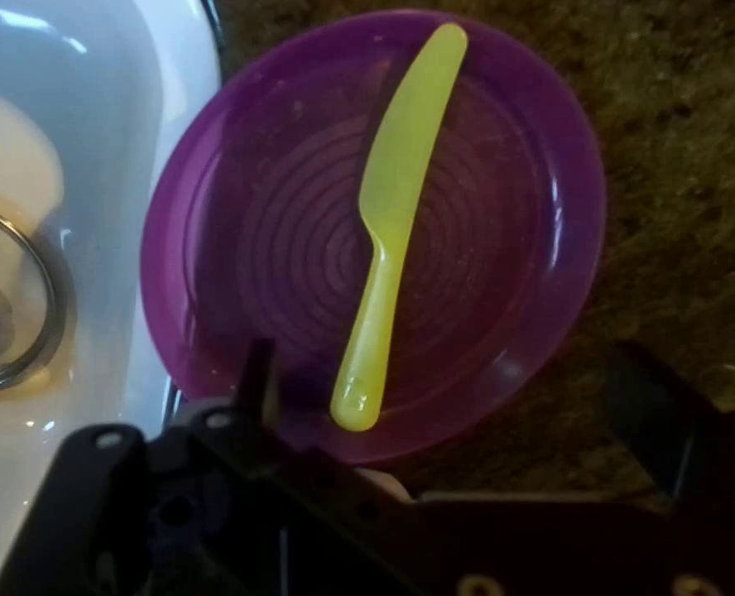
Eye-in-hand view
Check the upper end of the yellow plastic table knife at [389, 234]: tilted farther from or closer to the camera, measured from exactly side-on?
closer to the camera

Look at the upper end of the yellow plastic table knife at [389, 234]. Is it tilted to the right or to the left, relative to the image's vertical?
to the right

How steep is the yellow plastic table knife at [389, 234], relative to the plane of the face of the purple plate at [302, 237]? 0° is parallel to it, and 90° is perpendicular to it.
1°

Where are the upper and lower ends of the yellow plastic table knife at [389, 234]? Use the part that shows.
[429, 18] and [352, 432]

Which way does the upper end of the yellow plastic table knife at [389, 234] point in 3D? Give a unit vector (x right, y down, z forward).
x=0.16, y=-0.92, z=-0.36

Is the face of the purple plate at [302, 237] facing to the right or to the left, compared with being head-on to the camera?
to the right

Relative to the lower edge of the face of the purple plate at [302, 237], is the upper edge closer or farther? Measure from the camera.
closer

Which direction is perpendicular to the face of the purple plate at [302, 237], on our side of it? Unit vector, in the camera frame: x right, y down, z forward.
x=0.30, y=0.41, z=-0.86

